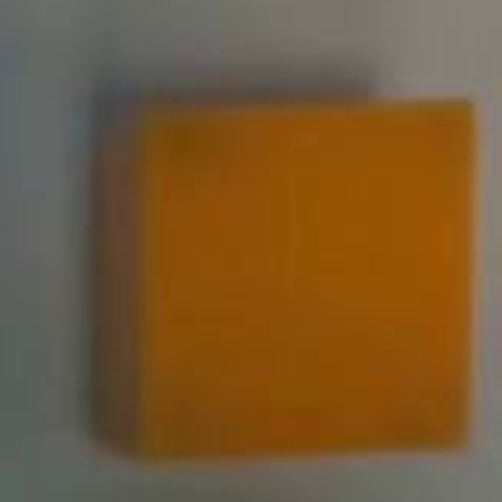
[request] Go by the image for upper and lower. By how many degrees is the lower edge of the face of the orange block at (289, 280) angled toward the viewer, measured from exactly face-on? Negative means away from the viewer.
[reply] 4
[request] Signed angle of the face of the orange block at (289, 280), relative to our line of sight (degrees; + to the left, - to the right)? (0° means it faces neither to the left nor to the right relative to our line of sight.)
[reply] -10
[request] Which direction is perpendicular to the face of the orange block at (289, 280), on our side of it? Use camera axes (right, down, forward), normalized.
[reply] (0.15, -0.08, -0.98)
